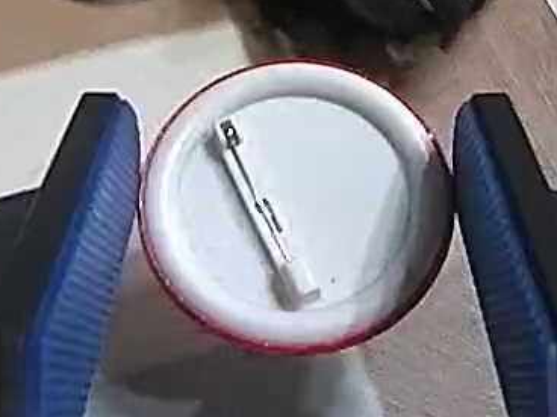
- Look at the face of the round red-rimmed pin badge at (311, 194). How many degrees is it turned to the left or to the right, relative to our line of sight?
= 4 degrees to the left.
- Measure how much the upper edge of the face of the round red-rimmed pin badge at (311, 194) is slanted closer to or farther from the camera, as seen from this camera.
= 23 degrees farther from the camera.
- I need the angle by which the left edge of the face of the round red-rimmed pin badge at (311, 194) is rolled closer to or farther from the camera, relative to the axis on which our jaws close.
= 5 degrees farther from the camera.
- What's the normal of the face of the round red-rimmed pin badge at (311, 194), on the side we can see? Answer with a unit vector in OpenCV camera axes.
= [-0.09, -0.37, -0.92]
